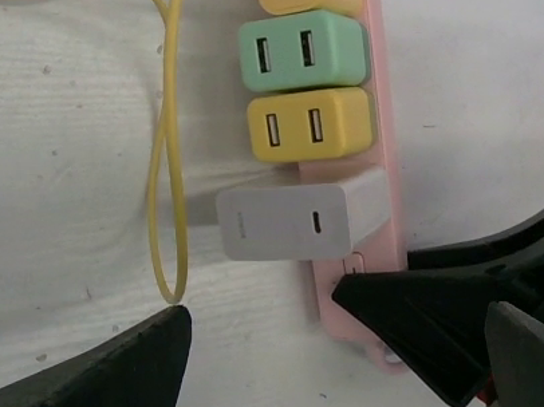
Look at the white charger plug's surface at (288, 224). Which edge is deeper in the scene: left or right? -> left
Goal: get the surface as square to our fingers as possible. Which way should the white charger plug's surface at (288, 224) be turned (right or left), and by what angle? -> turn it right by 20°
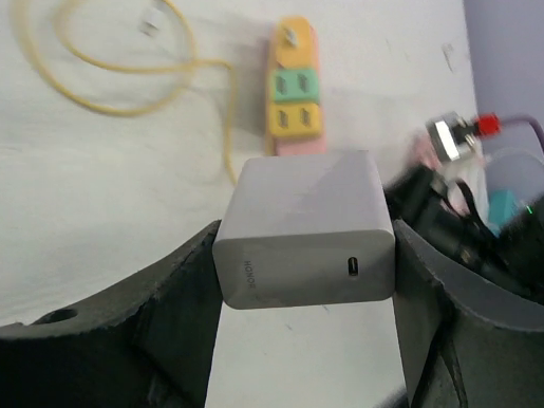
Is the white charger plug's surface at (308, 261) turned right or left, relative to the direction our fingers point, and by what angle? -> right by 1°
